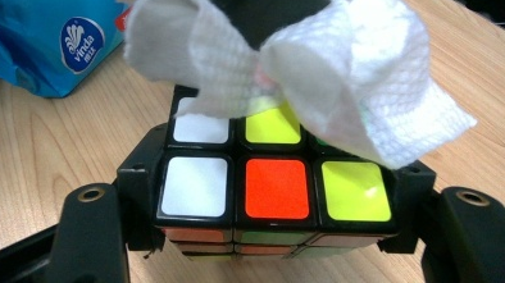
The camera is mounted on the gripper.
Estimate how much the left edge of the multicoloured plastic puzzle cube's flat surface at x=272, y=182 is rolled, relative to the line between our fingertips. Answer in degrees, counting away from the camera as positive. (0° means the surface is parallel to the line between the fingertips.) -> 0
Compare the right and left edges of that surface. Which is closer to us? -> Left.
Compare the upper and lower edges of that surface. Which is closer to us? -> Lower.
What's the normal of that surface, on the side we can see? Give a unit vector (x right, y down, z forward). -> x=0.08, y=-0.45, z=-0.89
